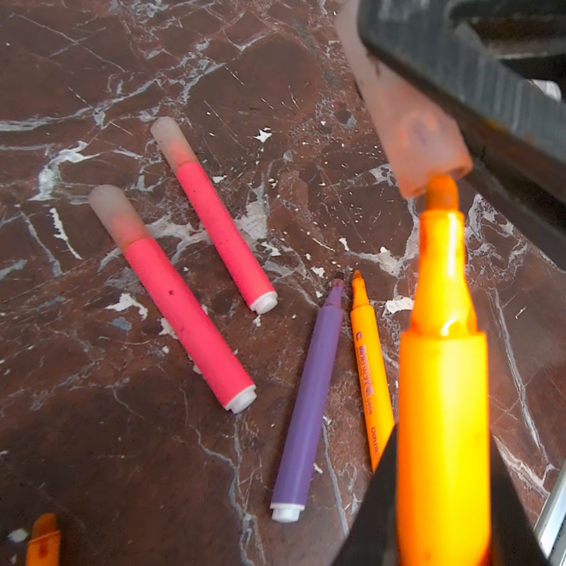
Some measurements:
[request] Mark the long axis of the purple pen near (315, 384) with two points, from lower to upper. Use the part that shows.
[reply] (282, 522) and (340, 274)
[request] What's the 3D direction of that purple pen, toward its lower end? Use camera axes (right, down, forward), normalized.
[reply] x=-0.26, y=0.86, z=-0.44
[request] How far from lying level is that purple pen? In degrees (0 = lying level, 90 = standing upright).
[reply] 0 deg.
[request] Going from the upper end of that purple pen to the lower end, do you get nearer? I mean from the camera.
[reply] Yes.
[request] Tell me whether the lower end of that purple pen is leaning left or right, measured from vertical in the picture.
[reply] Left.
